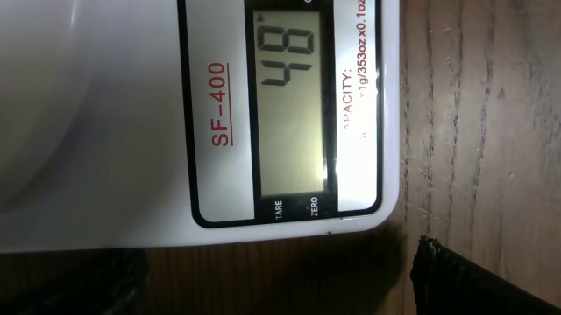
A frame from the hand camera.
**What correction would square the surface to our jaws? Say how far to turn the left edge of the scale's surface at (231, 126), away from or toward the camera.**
turn it 8° away from the camera

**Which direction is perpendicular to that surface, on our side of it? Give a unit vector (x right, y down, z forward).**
[0.13, 0.08, -0.99]

